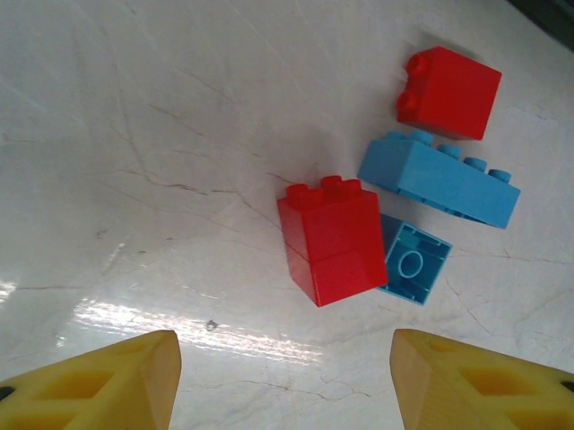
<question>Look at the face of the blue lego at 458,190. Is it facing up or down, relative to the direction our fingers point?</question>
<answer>up</answer>
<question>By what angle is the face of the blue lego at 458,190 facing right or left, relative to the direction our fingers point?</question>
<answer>18° right</answer>
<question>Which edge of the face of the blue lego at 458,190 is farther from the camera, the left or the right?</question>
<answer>right</answer>
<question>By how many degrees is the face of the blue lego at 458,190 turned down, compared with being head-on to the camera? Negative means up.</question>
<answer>13</answer>
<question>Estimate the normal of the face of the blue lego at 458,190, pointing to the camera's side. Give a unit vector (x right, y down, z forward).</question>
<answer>[0.31, 0.22, -0.92]</answer>
